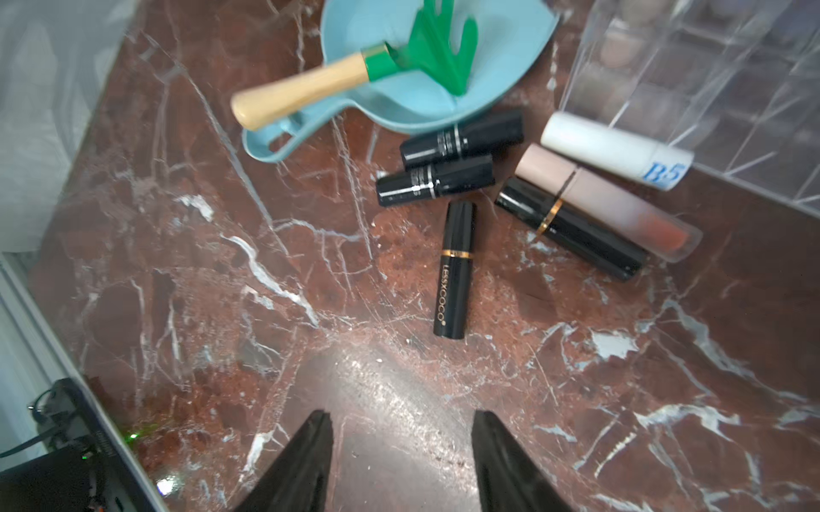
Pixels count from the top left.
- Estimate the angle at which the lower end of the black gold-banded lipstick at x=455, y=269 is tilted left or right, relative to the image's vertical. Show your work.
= Ends: lower x=448, y=338; upper x=461, y=200
Result: Left by 6°
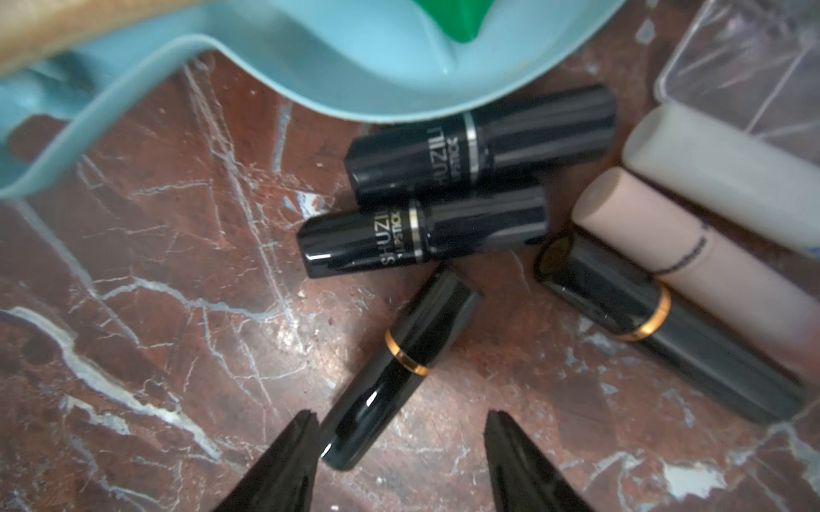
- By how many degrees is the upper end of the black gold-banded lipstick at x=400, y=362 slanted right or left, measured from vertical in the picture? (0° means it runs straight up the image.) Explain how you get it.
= Ends: upper x=460, y=274; lower x=328, y=466
Result: Right by 35°
